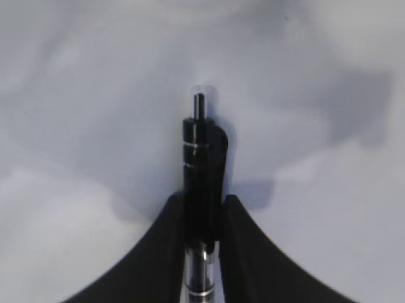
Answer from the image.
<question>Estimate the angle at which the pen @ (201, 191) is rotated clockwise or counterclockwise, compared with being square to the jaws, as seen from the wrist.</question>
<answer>2 deg clockwise</answer>
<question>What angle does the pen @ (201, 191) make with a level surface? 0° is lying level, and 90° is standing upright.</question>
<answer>5 deg</answer>
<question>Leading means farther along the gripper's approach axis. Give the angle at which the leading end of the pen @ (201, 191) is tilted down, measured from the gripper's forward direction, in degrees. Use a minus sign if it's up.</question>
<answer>-74</answer>
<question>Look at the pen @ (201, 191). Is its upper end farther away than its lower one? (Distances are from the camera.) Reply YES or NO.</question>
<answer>NO</answer>
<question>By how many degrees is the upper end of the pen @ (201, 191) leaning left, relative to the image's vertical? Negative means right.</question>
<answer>-2</answer>
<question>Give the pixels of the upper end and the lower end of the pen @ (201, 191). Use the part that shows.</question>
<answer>(204, 92) and (198, 302)</answer>
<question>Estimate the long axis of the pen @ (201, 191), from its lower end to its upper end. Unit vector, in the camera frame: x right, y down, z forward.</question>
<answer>(0.03, -0.98, -0.18)</answer>
